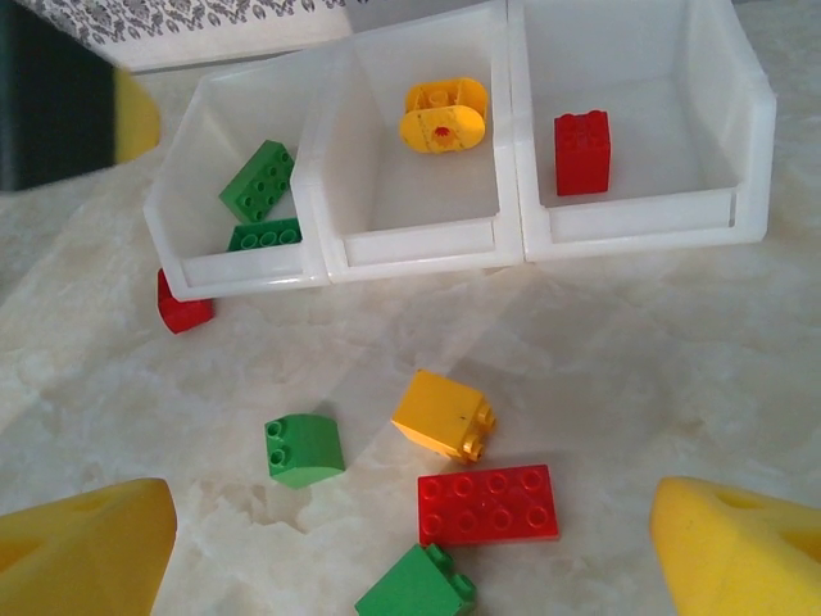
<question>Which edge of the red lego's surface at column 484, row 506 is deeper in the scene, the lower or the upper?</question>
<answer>the upper edge</answer>
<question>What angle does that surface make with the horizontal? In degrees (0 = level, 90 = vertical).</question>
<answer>2°</answer>
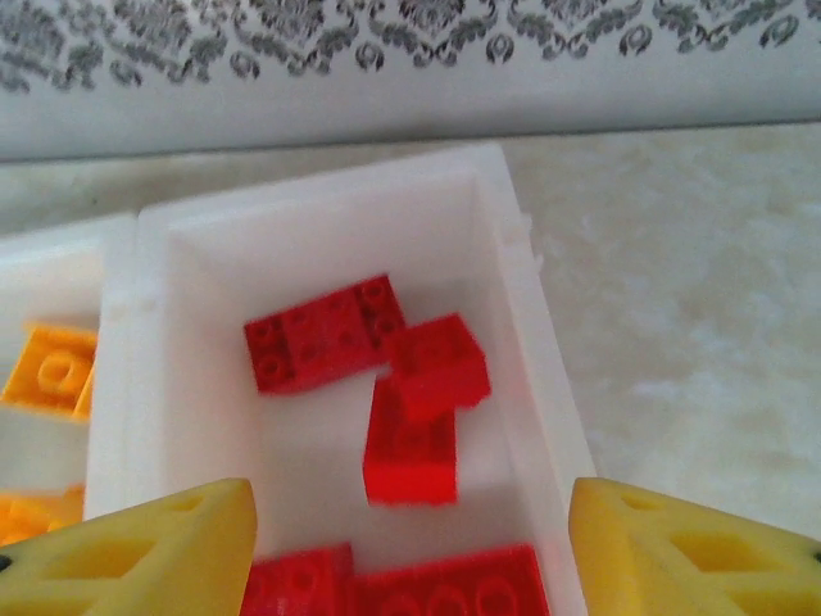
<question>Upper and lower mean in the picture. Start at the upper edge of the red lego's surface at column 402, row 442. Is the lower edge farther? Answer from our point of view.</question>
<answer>no</answer>
